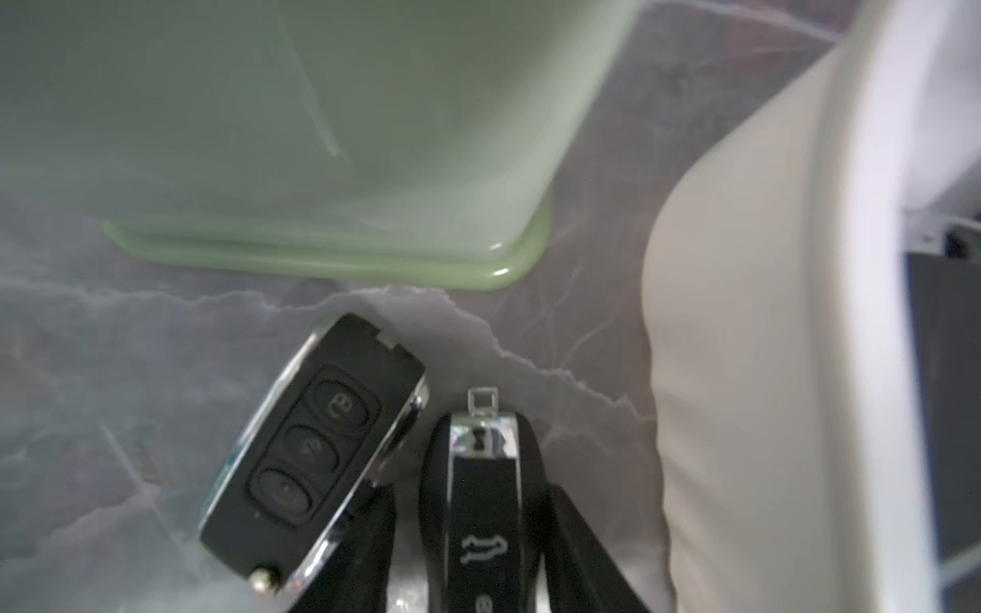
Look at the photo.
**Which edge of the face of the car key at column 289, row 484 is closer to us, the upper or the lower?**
Upper.

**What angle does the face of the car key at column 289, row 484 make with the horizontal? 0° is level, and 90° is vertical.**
6°.

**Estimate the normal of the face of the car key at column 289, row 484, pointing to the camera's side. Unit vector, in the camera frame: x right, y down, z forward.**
[0.12, 0.09, -0.99]

